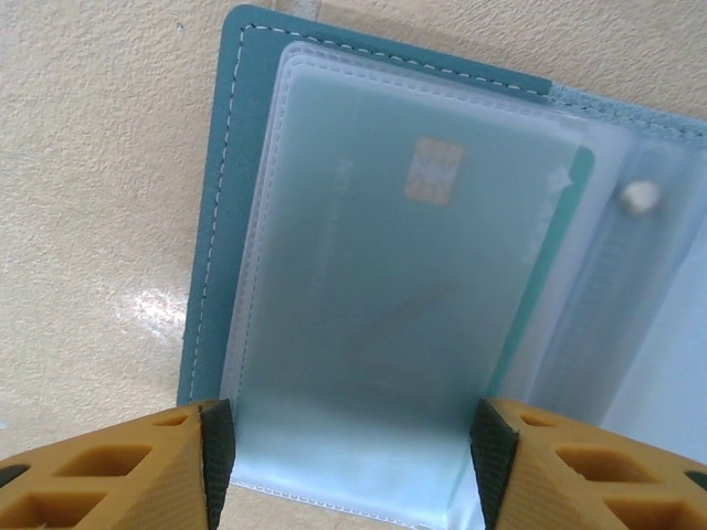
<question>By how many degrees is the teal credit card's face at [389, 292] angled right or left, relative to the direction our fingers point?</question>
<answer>5 deg left.</answer>
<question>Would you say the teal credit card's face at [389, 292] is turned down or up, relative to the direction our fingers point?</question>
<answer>Up.</answer>
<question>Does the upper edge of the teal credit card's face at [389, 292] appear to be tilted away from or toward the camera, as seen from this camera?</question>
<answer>Toward.</answer>
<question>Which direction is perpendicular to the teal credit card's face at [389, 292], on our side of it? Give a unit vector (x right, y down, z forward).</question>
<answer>x=-0.09, y=0.27, z=-0.96</answer>
